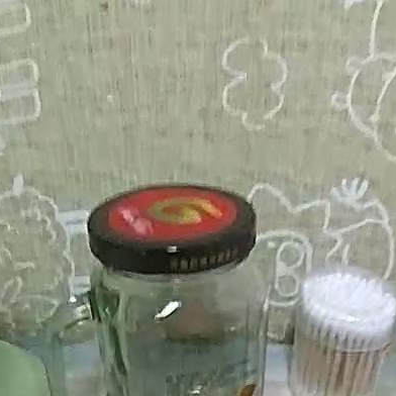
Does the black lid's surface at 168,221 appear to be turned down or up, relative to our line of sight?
Up.
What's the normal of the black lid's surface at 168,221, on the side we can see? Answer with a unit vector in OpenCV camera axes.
(-0.02, -0.91, -0.42)
